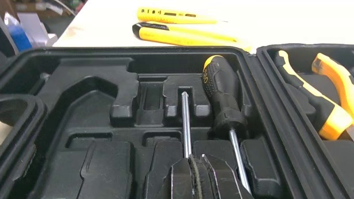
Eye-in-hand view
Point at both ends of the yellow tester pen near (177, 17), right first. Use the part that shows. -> (217, 21) and (137, 13)
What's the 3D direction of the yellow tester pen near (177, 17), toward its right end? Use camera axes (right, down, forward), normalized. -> x=0.99, y=0.09, z=-0.05
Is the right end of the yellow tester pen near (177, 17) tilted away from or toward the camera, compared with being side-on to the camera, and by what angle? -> toward the camera by 4°
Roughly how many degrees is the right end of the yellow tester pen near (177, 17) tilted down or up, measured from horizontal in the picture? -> down by 5°
